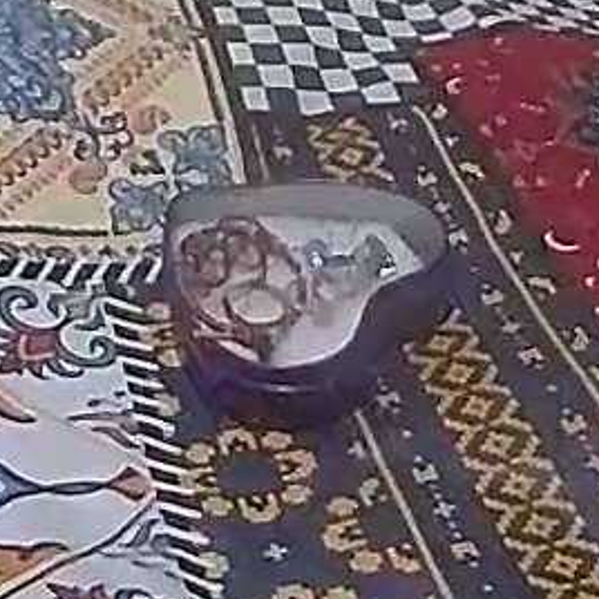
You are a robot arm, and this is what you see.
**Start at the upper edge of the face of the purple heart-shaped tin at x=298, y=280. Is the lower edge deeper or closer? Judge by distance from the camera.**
closer

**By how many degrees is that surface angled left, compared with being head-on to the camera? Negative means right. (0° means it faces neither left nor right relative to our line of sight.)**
2

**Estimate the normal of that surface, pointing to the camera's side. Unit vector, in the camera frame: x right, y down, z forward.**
x=-0.03, y=-0.69, z=-0.72

